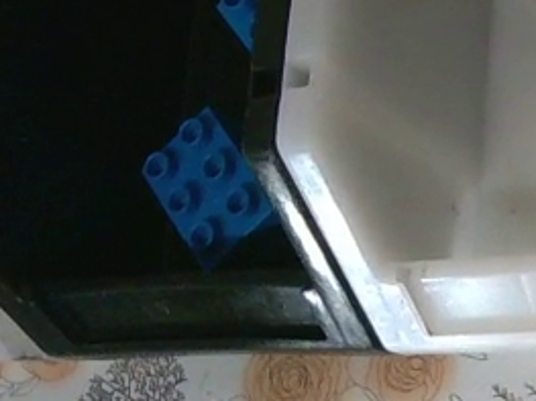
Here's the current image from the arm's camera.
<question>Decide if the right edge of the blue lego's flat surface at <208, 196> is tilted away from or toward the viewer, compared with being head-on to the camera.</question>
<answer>toward</answer>
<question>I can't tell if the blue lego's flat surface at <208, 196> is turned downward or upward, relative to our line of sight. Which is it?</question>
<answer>up</answer>
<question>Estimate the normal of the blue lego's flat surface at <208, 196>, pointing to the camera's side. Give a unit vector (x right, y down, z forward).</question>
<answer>x=-0.60, y=-0.28, z=-0.75</answer>
